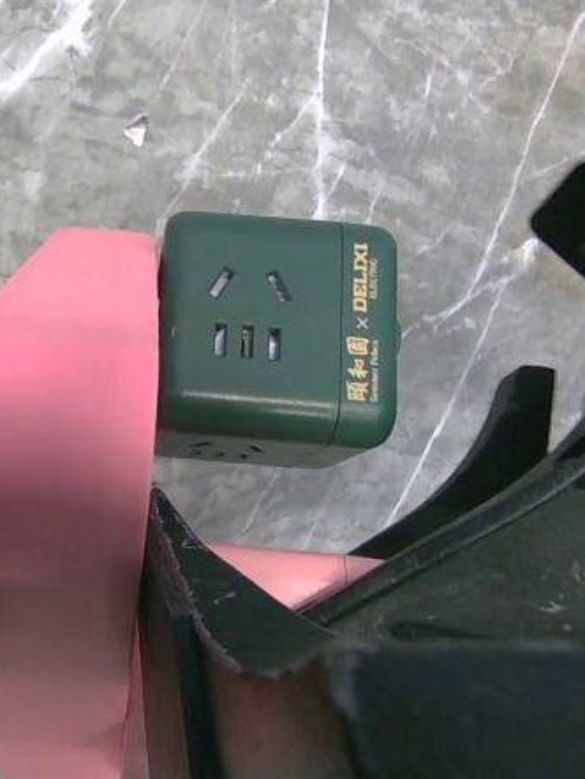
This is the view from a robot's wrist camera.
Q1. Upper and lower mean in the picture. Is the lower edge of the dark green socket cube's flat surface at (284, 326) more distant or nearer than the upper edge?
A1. nearer

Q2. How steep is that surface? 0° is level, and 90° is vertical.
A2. 33 deg

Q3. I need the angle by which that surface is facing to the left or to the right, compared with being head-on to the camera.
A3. 14 deg right

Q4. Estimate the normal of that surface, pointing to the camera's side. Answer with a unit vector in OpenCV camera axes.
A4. [0.24, -0.28, -0.93]

